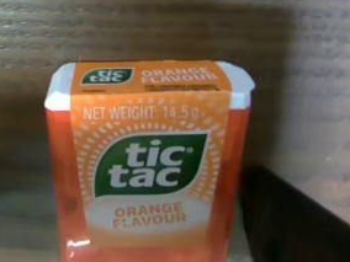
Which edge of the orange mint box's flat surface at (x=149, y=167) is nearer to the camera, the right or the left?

left

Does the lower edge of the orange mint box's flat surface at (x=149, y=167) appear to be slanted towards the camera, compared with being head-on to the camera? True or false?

false

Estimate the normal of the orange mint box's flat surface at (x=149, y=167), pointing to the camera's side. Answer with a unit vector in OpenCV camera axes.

(0.17, 0.55, -0.82)

